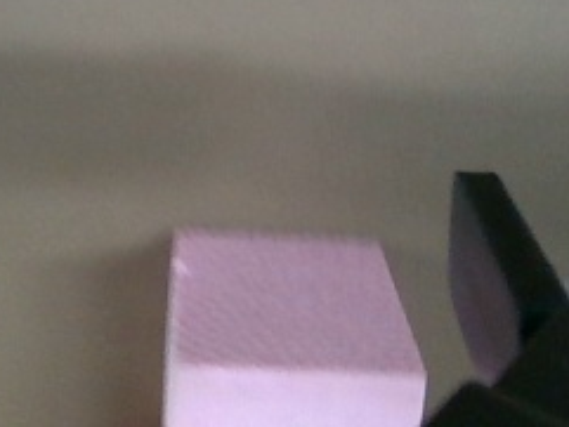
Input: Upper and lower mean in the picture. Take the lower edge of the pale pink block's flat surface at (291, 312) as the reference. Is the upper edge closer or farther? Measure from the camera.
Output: Farther.
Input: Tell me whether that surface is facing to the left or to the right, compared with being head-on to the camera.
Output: To the right.
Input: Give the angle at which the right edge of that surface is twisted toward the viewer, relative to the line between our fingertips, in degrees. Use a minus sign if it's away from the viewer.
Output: -6
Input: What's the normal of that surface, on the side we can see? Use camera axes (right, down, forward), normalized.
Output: [0.10, -0.90, -0.43]
